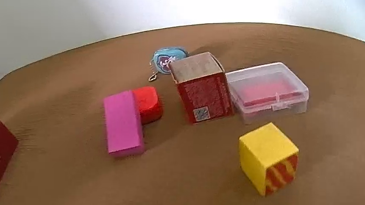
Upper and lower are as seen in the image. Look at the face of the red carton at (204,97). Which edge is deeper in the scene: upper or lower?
lower
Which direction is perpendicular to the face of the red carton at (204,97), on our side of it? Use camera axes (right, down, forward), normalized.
[0.09, 0.52, -0.85]
